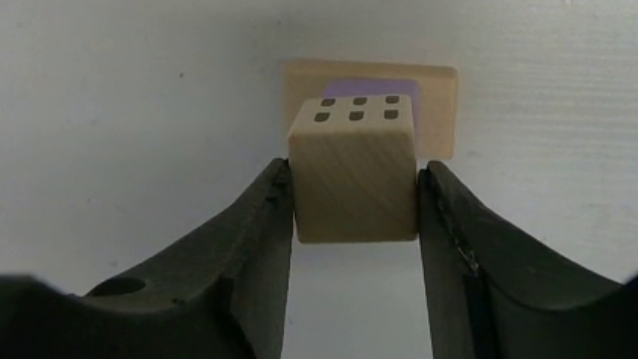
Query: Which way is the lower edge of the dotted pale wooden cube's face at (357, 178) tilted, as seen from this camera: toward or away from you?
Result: Away.
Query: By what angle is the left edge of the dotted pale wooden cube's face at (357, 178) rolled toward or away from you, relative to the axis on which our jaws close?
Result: 5° away.
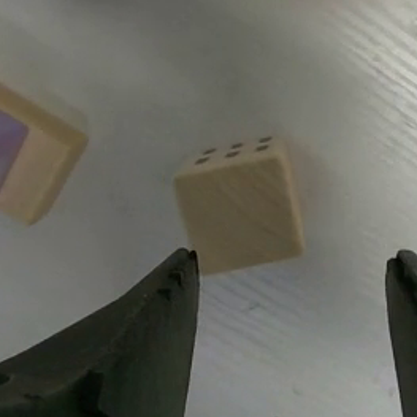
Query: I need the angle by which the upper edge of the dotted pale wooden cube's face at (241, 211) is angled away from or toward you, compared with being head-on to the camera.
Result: 15° toward.
